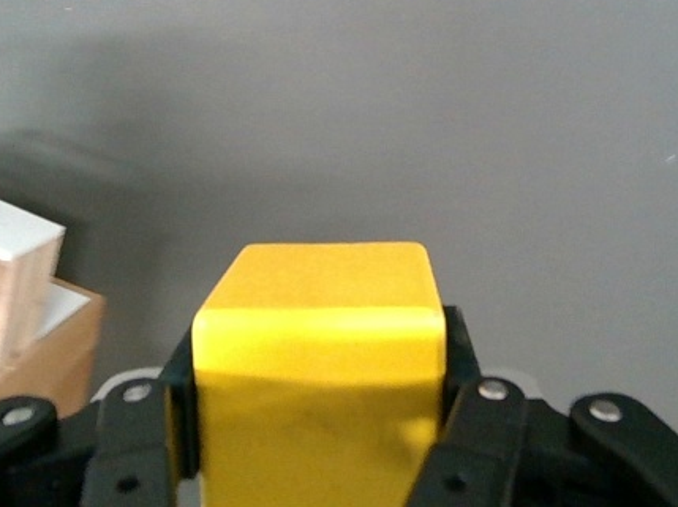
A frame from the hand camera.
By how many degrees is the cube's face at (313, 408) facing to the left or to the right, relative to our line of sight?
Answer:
To the left by 6 degrees.
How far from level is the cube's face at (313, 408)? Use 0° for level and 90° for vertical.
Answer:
11 degrees.
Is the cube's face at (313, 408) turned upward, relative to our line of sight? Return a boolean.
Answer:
False
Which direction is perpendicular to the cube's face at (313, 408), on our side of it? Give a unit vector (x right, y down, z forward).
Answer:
x=-0.05, y=0.32, z=-0.95
